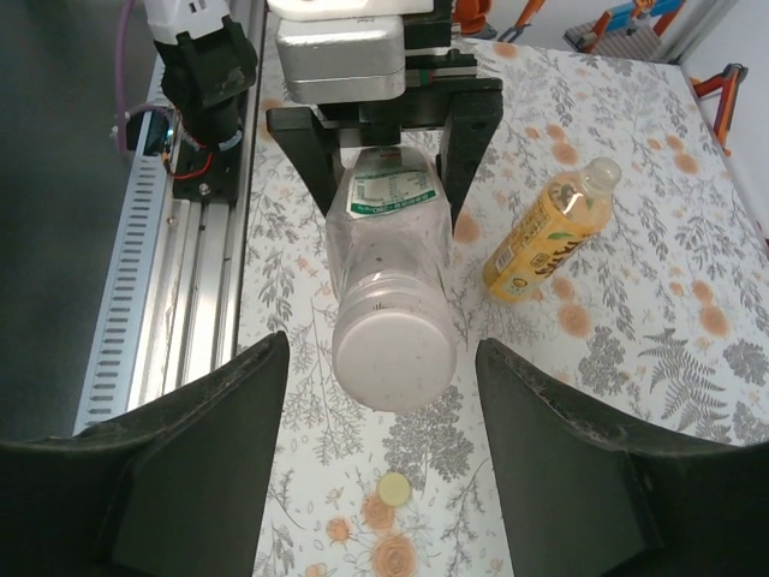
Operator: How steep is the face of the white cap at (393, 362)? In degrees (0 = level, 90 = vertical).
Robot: 53°.
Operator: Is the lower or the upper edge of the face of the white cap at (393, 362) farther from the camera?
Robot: The lower edge.
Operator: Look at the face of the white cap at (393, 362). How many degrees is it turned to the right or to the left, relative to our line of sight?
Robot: To the left by 1°.
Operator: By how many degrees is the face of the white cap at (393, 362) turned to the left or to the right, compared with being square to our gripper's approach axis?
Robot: To the left by 2°.
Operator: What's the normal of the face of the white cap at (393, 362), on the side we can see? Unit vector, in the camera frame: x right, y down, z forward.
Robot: (-0.03, 0.43, -0.90)
